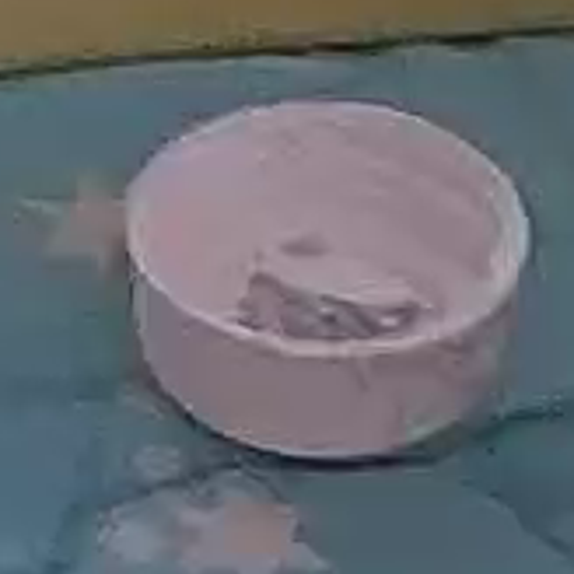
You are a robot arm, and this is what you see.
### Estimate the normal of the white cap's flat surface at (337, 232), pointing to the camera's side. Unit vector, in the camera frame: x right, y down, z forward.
[0.07, -0.64, -0.76]

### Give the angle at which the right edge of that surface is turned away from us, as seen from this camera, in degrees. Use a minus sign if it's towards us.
7

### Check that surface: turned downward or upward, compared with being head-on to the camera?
Upward

